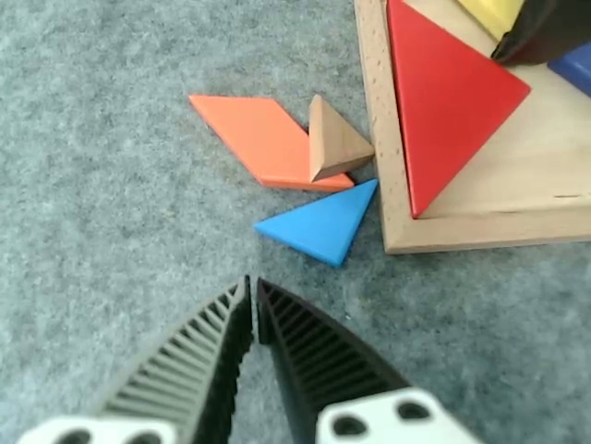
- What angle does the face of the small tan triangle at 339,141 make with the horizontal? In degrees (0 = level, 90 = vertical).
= 27°
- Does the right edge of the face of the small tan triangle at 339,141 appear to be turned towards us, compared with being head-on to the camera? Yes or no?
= No
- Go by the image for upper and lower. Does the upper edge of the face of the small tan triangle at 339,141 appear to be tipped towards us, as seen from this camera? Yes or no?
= No
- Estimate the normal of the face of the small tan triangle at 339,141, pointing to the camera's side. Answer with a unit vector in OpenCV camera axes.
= [0.32, -0.47, -0.82]
